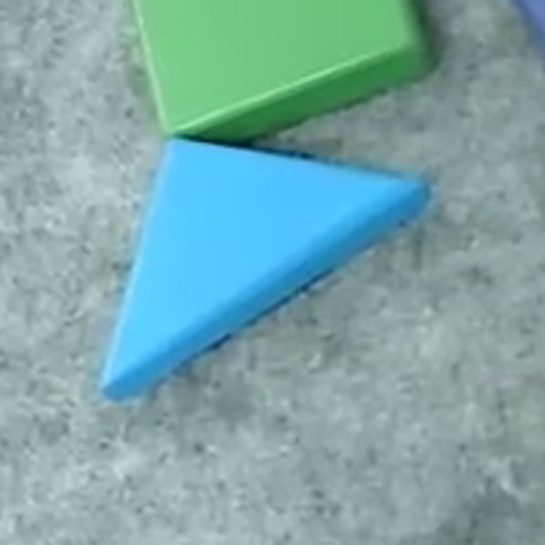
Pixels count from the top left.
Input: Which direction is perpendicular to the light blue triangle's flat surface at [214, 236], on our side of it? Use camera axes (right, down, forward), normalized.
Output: [-0.31, -0.35, -0.88]
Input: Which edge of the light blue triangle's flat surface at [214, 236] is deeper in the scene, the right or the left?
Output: Left
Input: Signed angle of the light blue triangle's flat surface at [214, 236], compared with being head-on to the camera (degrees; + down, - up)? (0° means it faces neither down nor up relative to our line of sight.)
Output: -23
